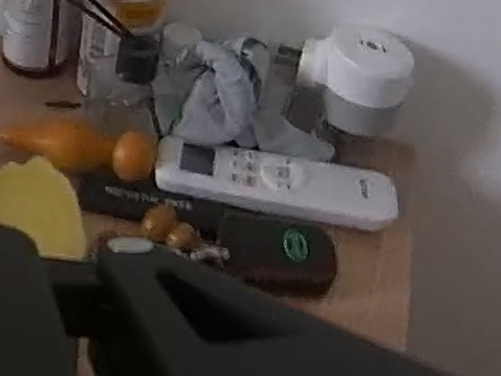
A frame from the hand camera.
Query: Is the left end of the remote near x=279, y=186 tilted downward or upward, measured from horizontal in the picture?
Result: up
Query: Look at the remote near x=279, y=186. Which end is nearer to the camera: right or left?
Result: left
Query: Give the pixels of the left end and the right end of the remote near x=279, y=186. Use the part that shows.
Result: x=157, y=161 and x=400, y=209
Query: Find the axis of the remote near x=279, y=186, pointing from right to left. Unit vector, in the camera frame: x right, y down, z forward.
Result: (-0.96, -0.21, -0.18)
